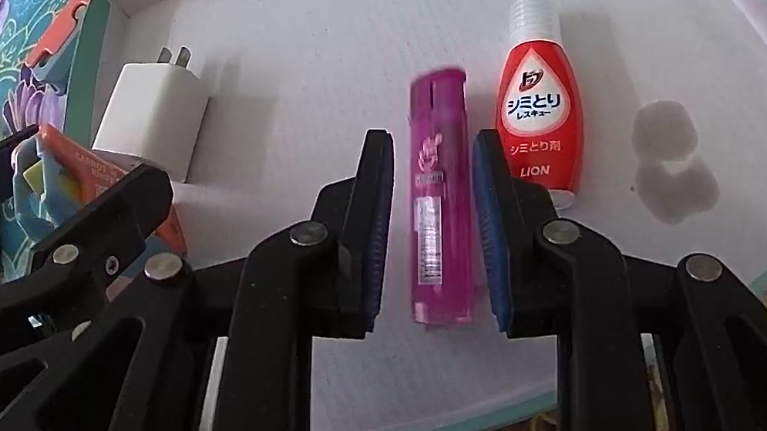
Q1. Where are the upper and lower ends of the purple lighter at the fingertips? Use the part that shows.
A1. (441, 68) and (439, 324)

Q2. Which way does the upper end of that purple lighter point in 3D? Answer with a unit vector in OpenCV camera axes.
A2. [0.05, -0.99, 0.16]

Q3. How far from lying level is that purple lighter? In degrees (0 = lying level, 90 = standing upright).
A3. 3°

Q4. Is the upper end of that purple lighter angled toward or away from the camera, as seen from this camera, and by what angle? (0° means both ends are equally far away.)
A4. 12° away

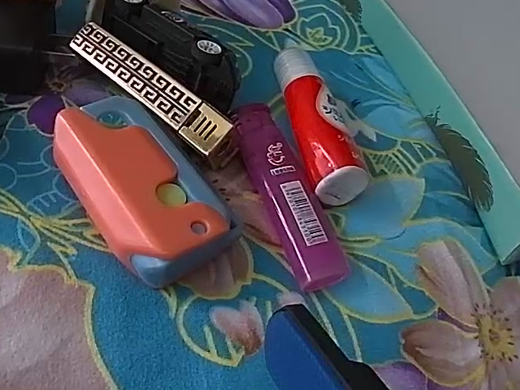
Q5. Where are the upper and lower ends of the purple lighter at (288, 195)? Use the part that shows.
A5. (242, 106) and (328, 286)

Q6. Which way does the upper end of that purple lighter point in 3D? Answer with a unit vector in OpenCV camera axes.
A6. [-0.37, -0.80, 0.48]

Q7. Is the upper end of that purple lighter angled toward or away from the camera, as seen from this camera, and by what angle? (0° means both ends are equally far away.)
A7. 28° away

